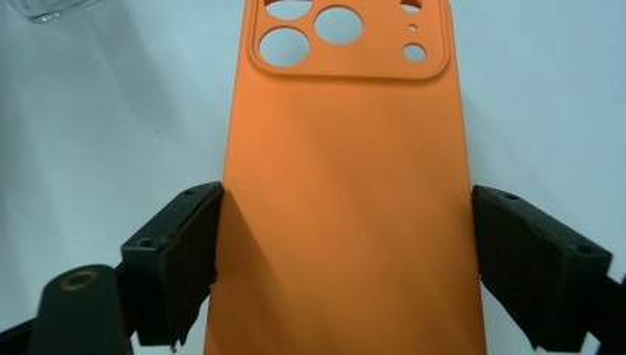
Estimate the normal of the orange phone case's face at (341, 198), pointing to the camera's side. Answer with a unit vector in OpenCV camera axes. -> [-0.03, -0.26, -0.97]
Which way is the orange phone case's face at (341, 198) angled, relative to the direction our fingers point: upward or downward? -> Upward
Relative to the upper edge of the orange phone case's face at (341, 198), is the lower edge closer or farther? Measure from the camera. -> Closer
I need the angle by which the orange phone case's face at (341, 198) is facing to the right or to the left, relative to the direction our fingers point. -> To the left by 2°
